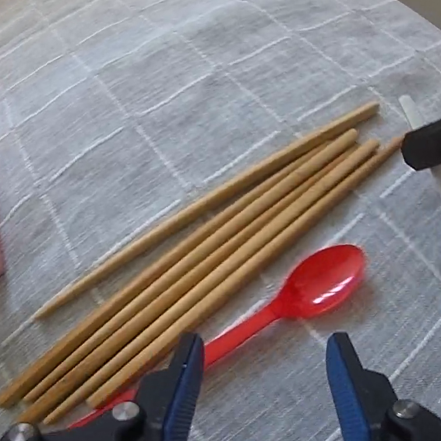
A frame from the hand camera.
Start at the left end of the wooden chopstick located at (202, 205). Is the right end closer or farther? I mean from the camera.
Farther.
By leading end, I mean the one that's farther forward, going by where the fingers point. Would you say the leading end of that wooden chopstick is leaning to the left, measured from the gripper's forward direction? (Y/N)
N
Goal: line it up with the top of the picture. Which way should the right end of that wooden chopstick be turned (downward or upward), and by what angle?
Turn it downward by 32°.
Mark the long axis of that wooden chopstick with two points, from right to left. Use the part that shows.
(378, 104) and (36, 319)
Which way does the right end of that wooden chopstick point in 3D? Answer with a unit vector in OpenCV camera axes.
(0.83, -0.53, 0.17)
